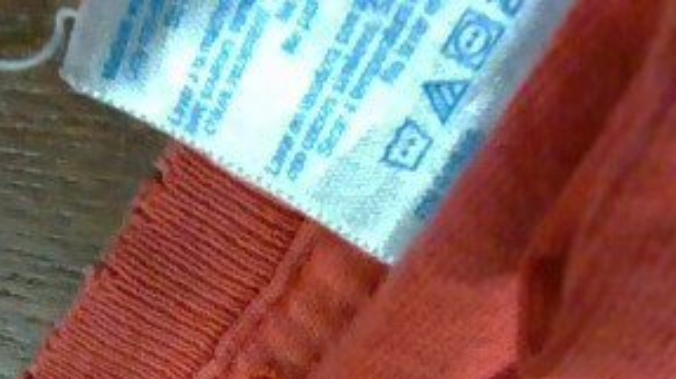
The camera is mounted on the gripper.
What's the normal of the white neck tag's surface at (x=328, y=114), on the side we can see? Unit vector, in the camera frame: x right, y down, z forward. (-0.15, 0.17, -0.97)
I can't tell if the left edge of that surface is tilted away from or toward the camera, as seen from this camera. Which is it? Away
